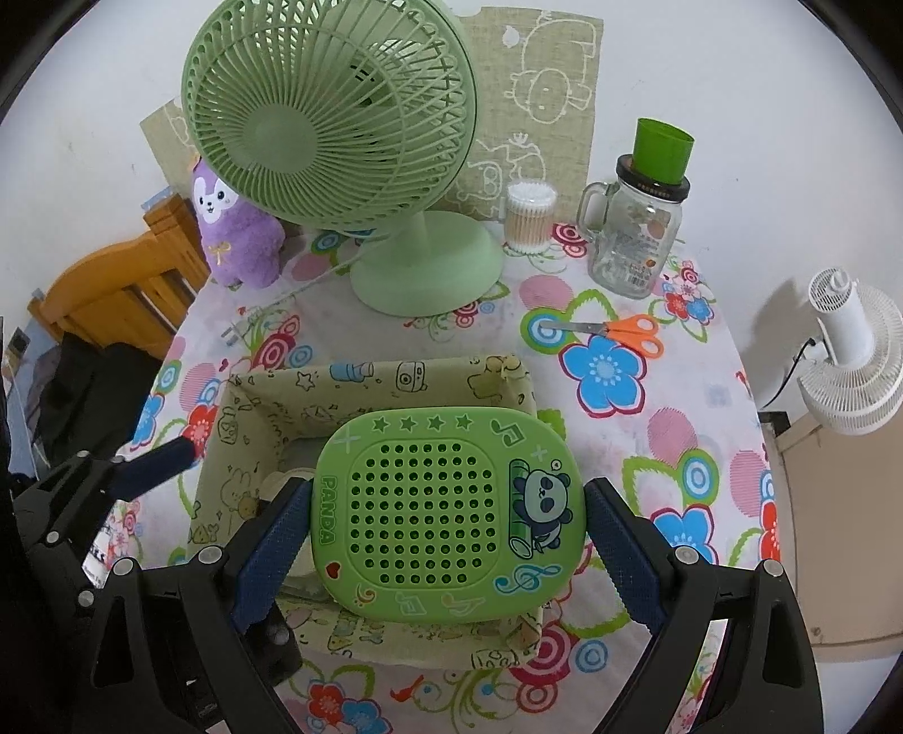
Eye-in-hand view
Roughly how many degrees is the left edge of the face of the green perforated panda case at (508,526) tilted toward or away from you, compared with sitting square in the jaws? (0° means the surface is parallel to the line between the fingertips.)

0°

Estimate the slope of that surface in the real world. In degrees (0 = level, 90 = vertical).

6°

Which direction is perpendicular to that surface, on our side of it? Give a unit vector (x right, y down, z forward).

[0.00, -0.49, -0.87]

